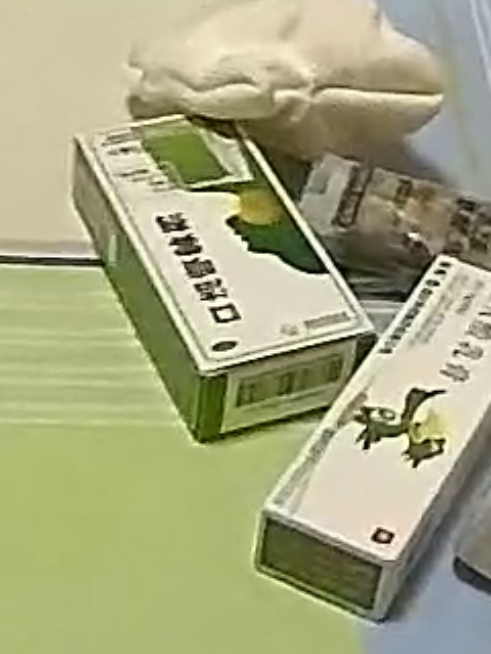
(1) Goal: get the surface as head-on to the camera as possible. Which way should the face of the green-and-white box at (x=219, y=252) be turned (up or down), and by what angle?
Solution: Turn it 47 degrees down
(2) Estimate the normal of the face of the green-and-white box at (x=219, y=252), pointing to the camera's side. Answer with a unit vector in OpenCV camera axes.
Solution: (0.09, -0.70, -0.71)
